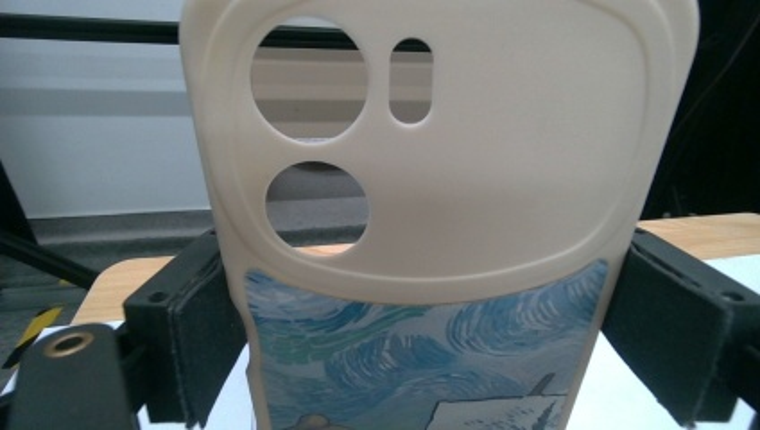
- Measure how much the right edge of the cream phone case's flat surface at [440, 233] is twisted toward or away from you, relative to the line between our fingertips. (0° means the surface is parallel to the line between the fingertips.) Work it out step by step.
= Normal (right, down, forward): x=0.05, y=0.35, z=-0.94
Line between the fingertips: x=1.00, y=0.00, z=0.00
Result: away from me by 3 degrees
